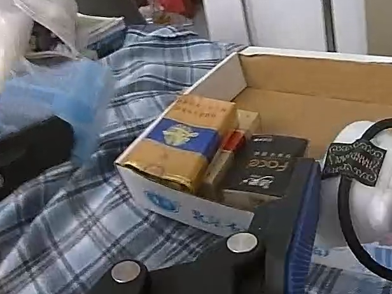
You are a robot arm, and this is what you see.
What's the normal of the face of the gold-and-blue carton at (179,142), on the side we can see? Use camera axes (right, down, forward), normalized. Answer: x=-0.22, y=-0.71, z=-0.66
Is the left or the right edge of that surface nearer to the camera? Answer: The right edge.
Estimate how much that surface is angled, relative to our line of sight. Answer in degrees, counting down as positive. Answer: -48
